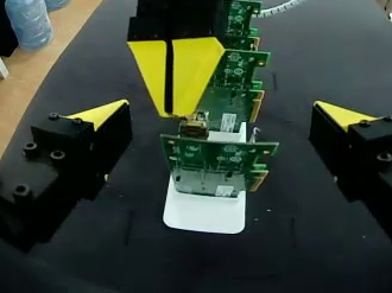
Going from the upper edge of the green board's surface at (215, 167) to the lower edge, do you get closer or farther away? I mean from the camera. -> farther away
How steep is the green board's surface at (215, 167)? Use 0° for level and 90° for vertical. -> 89 deg
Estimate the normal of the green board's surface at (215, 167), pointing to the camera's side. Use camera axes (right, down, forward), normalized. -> x=-0.11, y=0.88, z=-0.45
